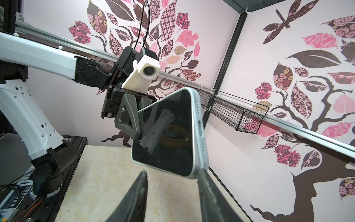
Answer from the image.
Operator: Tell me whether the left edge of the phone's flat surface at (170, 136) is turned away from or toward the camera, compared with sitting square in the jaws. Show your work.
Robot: Normal (right, down, forward): [-0.80, -0.16, -0.58]
Line between the fingertips: [1.00, 0.01, 0.03]
Result: away from the camera
